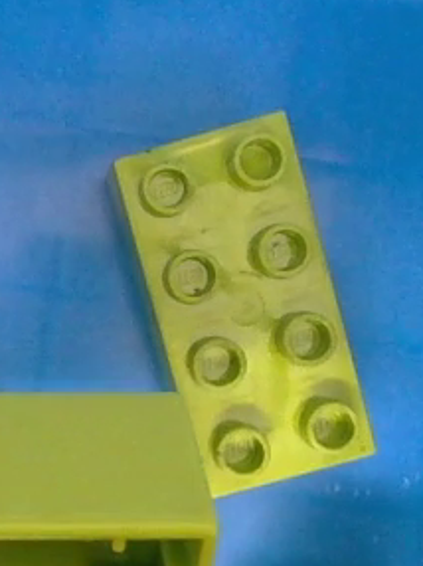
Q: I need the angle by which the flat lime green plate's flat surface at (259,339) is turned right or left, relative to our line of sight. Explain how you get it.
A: Normal (right, down, forward): (0.14, -0.03, -0.99)
Result: Right by 11°
